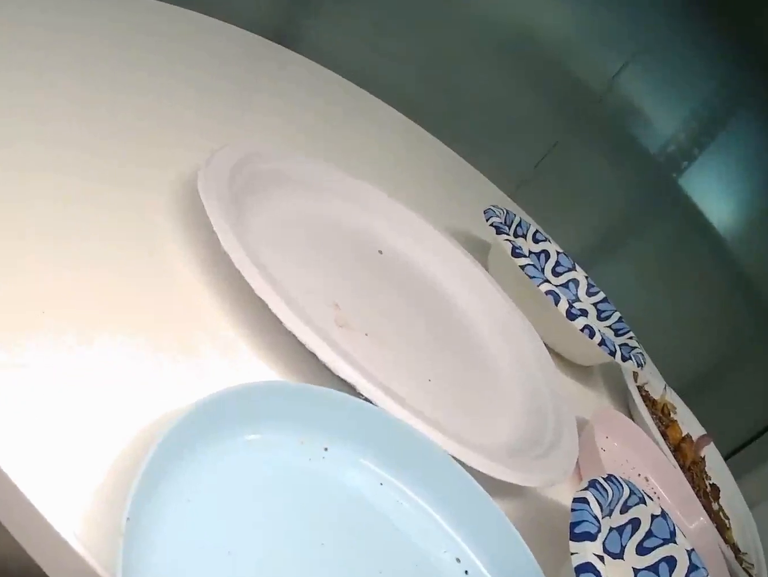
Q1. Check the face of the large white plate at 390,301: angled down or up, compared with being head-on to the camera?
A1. Up

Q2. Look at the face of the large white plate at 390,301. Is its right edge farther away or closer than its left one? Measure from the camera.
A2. Farther away

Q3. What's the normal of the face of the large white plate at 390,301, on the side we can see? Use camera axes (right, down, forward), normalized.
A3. x=0.64, y=-0.67, z=-0.37

